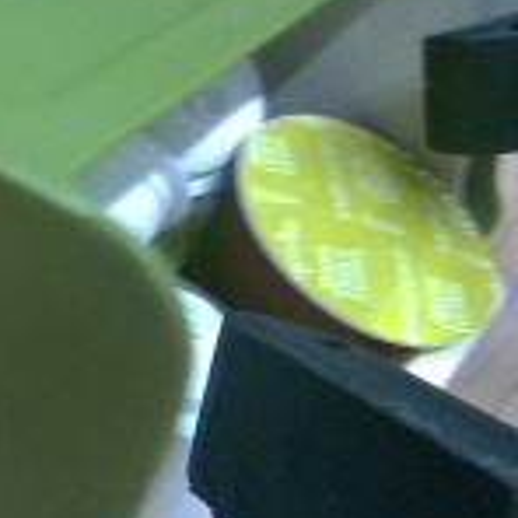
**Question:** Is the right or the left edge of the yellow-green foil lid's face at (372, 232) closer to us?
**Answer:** left

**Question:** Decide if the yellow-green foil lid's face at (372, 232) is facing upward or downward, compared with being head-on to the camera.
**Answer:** up

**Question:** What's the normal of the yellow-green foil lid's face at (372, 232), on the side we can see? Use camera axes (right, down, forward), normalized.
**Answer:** x=0.61, y=-0.47, z=-0.64

